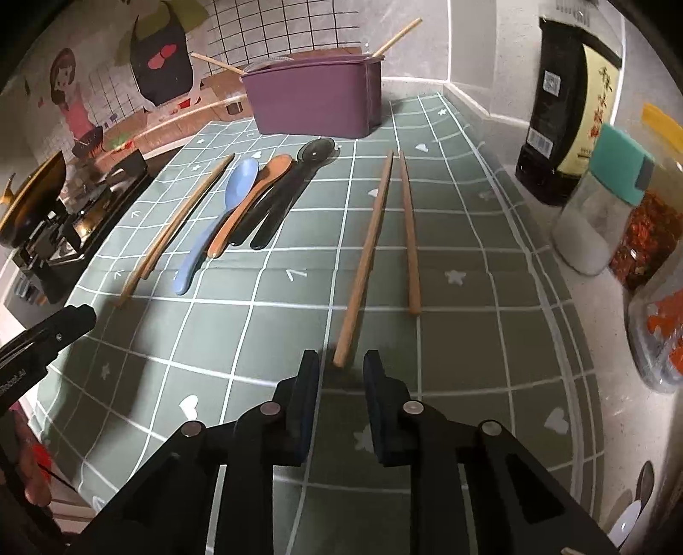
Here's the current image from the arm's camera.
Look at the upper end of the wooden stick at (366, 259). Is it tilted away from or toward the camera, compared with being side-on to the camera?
Away from the camera
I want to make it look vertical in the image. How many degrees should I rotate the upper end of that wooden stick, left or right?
Turn it left by 14°
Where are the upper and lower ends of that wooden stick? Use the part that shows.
(392, 151) and (337, 367)
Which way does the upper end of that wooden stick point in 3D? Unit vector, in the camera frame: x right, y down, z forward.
(0.24, -0.76, 0.60)
